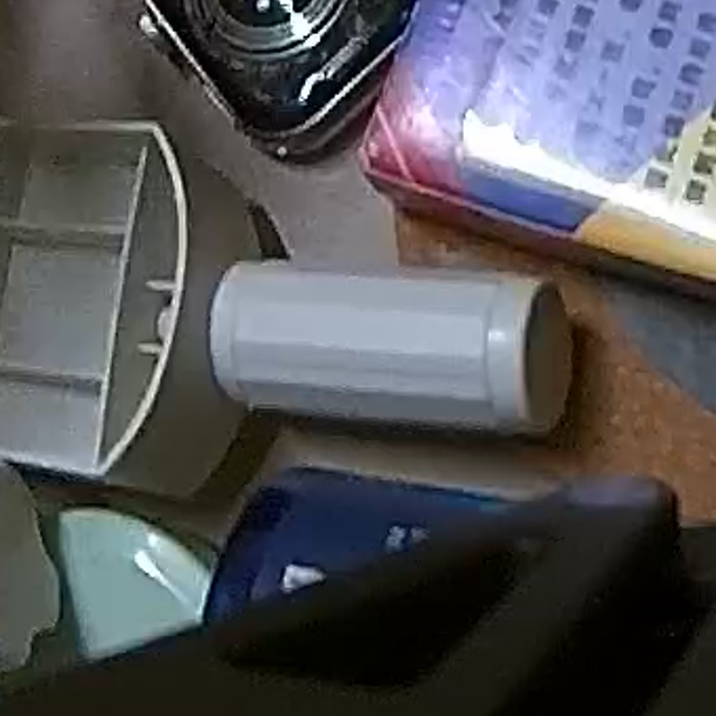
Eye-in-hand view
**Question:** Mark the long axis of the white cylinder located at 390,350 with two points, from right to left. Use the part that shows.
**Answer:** 572,356 and 209,340

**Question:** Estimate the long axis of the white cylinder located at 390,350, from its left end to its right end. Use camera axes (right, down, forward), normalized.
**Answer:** x=0.91, y=0.02, z=-0.42

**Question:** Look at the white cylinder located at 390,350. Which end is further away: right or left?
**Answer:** The left end.

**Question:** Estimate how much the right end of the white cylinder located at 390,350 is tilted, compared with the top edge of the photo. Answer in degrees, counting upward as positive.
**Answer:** -3

